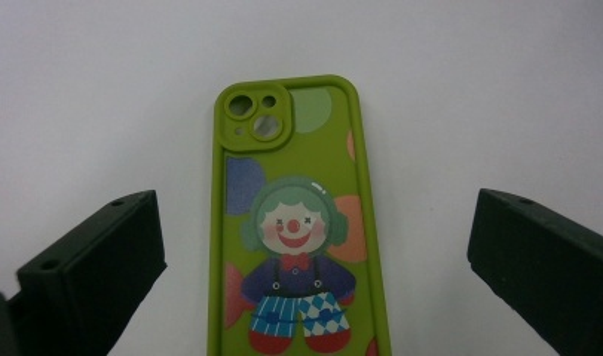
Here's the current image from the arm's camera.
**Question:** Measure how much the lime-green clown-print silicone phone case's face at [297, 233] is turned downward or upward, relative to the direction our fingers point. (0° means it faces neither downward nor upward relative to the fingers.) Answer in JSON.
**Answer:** {"direction": "up", "degrees": 36}

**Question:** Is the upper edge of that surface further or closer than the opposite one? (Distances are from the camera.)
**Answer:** Further

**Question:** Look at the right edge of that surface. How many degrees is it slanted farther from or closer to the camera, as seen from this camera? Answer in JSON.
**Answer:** {"direction": "closer", "degrees": 3}

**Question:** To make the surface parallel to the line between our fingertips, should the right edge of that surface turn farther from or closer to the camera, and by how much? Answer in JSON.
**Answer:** {"turn": "farther", "degrees": 5}

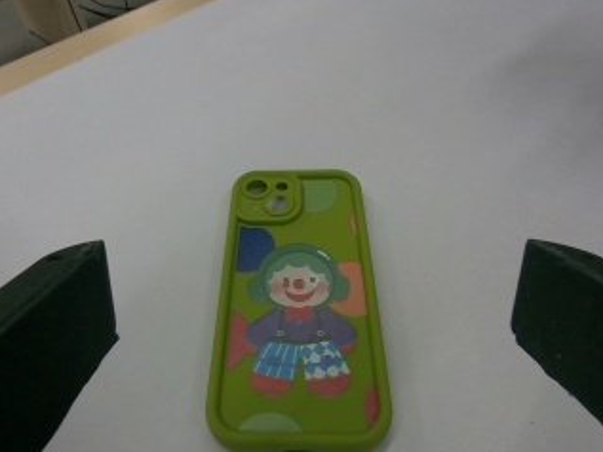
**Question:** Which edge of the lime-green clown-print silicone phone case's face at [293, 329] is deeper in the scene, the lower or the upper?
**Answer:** The upper edge

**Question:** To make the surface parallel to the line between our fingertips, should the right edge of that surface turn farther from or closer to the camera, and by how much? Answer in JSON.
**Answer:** {"turn": "farther", "degrees": 2}

